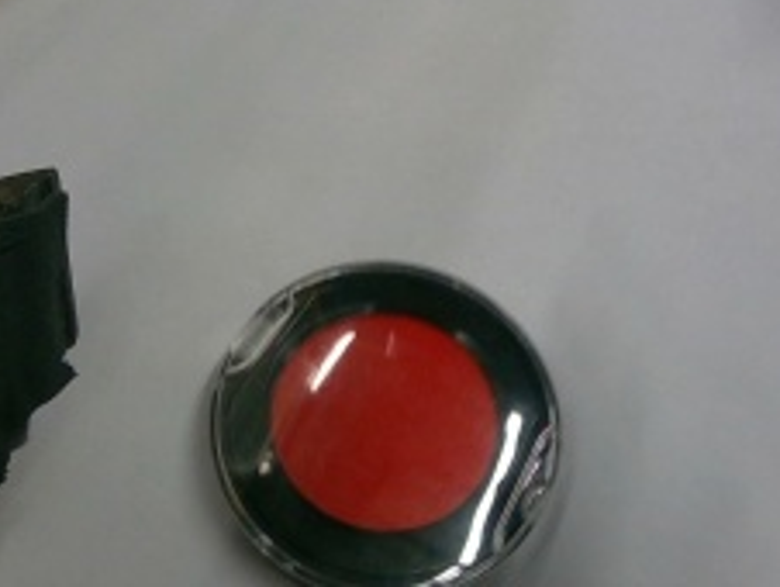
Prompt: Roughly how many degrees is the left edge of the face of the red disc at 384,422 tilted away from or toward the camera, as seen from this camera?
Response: 6° toward the camera

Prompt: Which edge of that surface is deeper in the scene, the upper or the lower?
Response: The upper edge

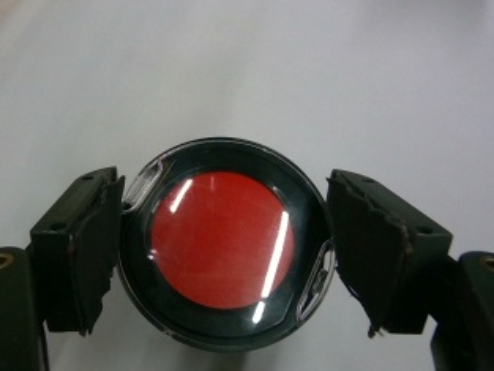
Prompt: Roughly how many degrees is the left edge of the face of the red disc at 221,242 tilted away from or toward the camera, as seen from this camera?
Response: 7° toward the camera

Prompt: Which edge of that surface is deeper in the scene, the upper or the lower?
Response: The upper edge

